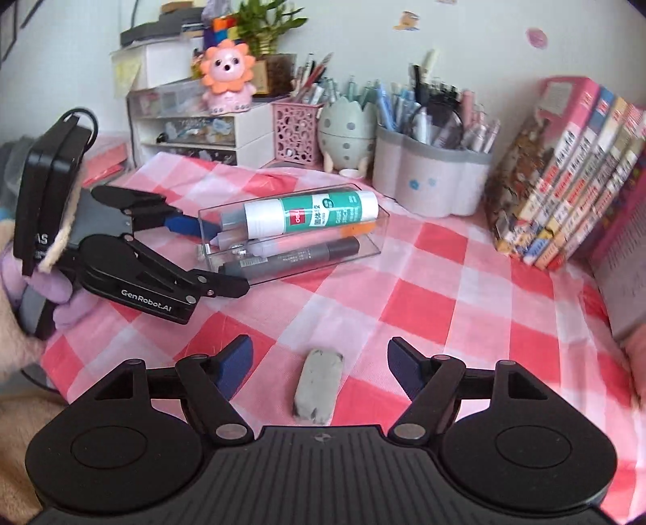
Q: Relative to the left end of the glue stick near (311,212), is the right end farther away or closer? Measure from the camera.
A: Farther away.
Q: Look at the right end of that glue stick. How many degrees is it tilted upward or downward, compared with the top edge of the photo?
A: Upward by 8°.
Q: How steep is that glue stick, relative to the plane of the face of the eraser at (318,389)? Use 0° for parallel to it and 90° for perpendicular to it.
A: 1°.
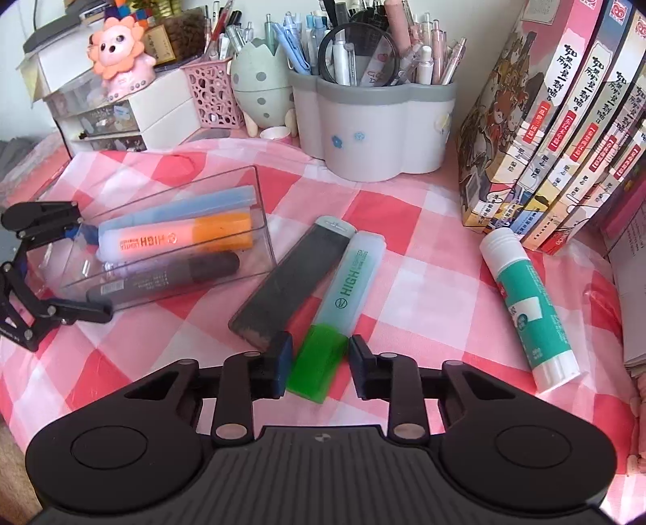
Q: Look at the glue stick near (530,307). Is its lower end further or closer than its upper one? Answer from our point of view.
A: Closer.
